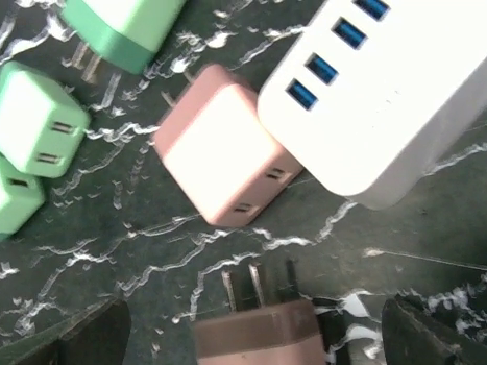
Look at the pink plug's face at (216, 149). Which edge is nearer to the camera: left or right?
Right.
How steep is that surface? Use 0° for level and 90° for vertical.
5°.
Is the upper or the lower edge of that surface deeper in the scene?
Upper.
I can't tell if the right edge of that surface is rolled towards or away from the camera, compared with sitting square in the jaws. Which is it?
Towards.
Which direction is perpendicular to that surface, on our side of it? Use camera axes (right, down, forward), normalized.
(-0.52, -0.08, -0.85)
